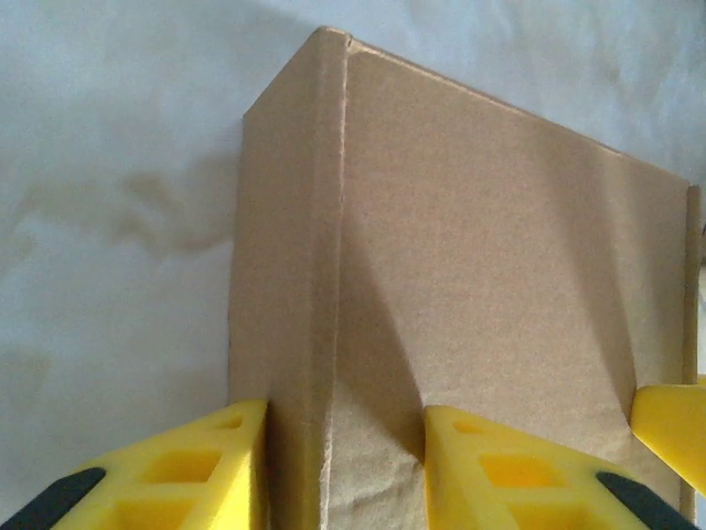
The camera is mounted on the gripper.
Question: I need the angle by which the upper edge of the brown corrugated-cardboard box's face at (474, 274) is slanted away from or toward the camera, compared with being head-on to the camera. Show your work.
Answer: Normal (right, down, forward): (0.53, -0.02, -0.85)
Result: 0°.

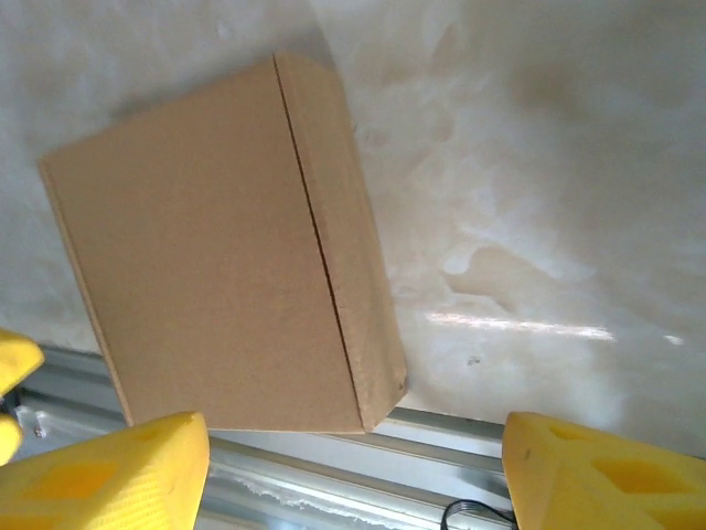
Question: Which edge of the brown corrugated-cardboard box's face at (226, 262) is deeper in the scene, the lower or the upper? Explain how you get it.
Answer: Normal (right, down, forward): (-0.39, 0.23, -0.89)
Result: Lower.

